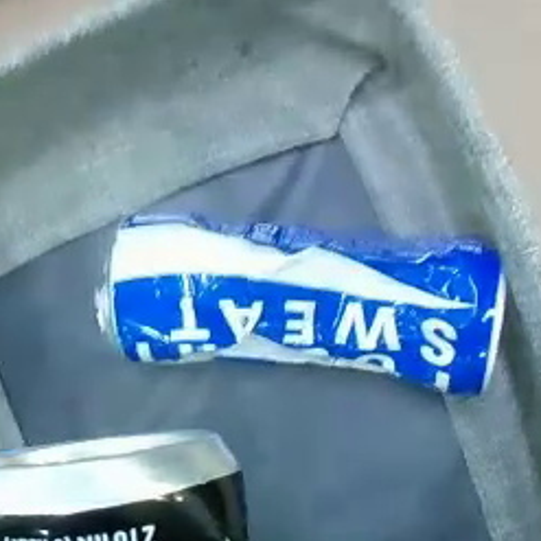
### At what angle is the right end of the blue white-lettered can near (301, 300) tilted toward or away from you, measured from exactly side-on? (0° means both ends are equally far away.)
2 deg toward me

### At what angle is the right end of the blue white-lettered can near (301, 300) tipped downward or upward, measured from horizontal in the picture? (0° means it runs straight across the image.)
6 deg downward

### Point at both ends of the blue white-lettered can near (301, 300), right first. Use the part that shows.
(502, 327) and (100, 284)

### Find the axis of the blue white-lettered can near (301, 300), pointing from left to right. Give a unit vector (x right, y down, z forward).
(0.99, 0.08, -0.07)

